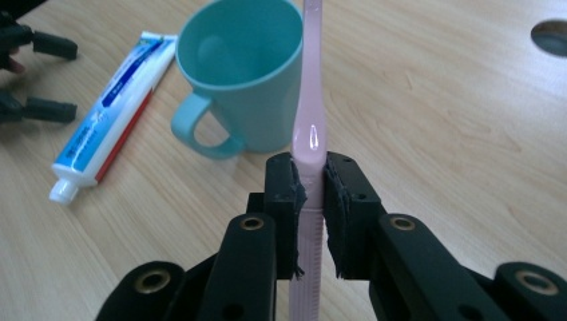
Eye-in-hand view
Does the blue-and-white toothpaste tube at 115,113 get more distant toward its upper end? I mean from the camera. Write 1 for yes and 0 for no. 1
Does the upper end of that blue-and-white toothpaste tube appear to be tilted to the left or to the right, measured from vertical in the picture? To the right
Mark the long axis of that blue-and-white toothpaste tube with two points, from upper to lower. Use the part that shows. 167,30 and 60,203
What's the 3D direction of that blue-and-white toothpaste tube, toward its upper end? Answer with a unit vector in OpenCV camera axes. [0.23, -0.86, 0.45]
